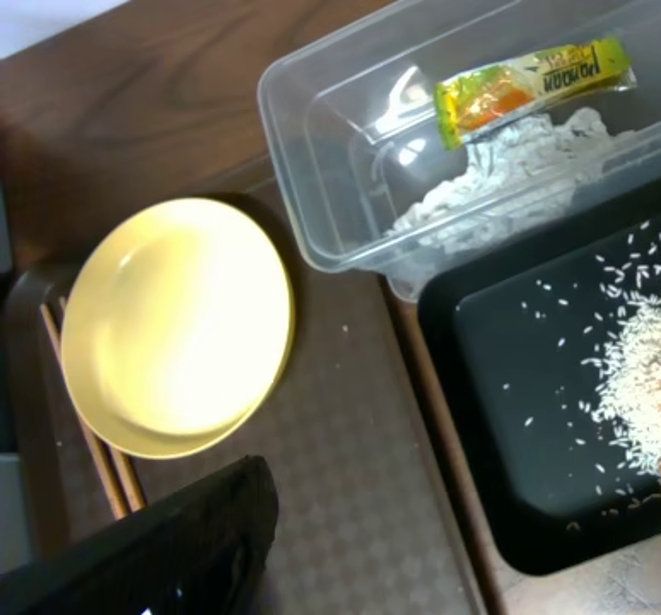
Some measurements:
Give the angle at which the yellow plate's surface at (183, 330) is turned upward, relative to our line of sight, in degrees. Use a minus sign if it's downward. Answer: 8
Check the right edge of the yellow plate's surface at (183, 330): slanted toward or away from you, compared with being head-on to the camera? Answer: Toward
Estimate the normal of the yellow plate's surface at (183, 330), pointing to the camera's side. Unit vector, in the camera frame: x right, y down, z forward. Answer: x=-0.50, y=-0.13, z=-0.86
